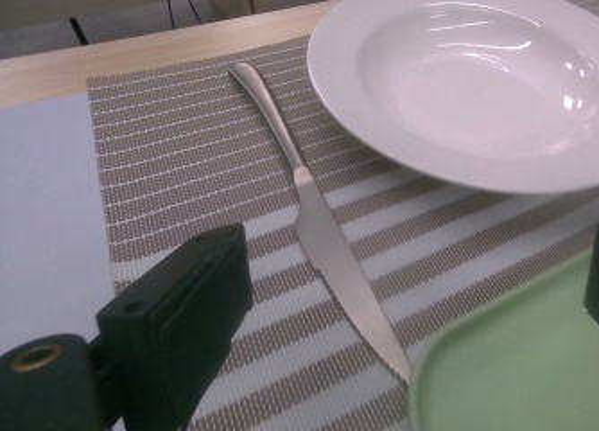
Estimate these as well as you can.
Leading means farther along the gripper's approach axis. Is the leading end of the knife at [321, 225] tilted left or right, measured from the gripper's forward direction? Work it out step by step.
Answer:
Ends: upper [246, 59]; lower [395, 386]
Axis, lower to upper (right, down, forward): [-0.32, -0.77, 0.56]
Fingers: [0.19, -0.30, 0.93]
Result: Left
